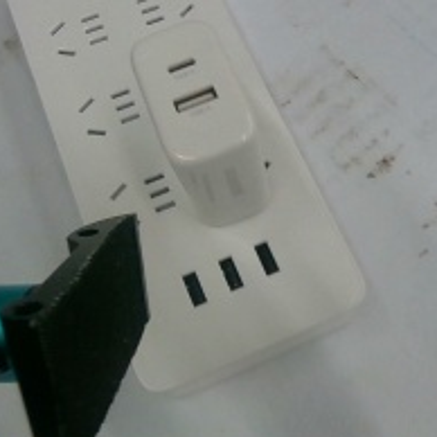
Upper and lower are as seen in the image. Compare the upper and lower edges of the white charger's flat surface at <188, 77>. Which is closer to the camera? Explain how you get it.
Normal (right, down, forward): x=-0.15, y=-0.33, z=-0.93
Result: The lower edge.
